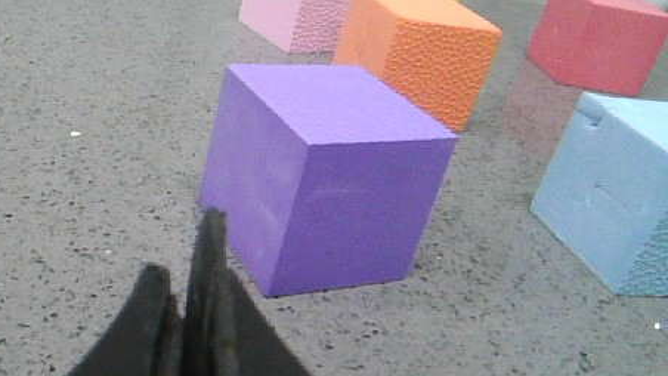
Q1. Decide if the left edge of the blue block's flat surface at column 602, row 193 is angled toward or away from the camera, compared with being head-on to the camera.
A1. away

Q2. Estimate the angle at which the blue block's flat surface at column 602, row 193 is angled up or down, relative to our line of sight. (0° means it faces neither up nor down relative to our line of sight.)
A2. up by 6 degrees

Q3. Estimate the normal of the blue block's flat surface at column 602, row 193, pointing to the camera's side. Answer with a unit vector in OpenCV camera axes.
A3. (-0.91, -0.07, -0.40)

